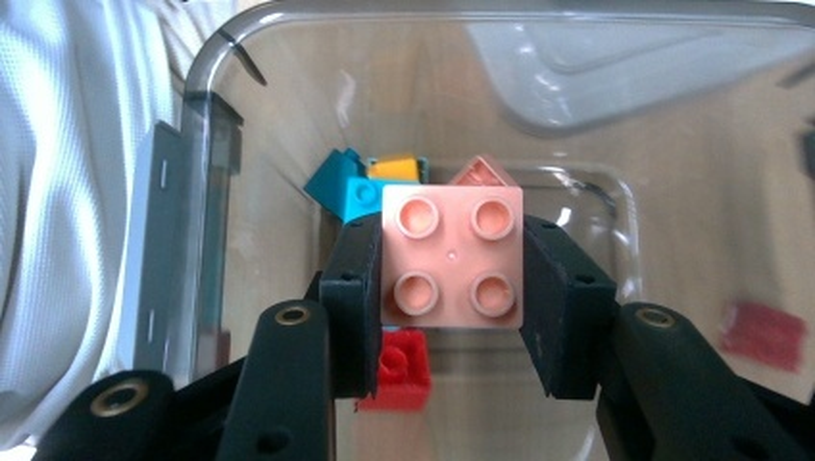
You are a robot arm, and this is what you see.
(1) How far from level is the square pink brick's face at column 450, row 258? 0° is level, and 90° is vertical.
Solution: 5°
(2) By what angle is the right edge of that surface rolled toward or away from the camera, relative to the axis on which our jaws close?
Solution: 3° toward
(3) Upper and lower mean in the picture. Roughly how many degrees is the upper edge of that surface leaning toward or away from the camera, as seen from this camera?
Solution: 1° away
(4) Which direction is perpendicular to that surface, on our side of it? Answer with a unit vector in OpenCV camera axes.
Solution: (-0.04, -0.09, -1.00)
